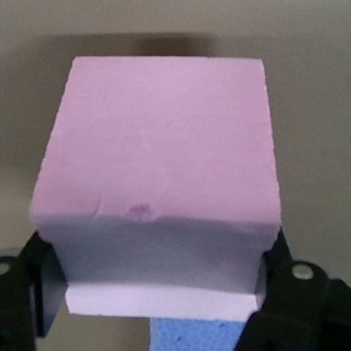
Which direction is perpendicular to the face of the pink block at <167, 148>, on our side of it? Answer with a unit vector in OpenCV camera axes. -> x=-0.02, y=-0.50, z=-0.87
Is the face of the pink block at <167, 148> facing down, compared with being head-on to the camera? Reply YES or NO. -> NO
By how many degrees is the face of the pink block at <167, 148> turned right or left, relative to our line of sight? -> 2° left
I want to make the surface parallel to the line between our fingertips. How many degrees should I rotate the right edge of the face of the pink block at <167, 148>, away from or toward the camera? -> turn it 2° toward the camera
